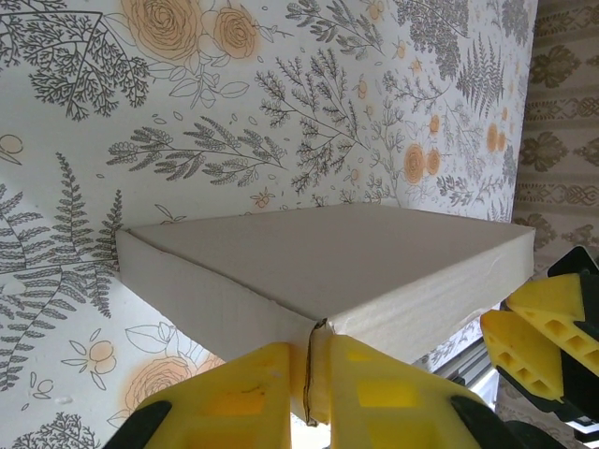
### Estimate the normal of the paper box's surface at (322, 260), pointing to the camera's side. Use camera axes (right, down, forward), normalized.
x=0.05, y=-0.98, z=-0.20

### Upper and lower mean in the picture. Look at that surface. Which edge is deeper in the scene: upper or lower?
upper

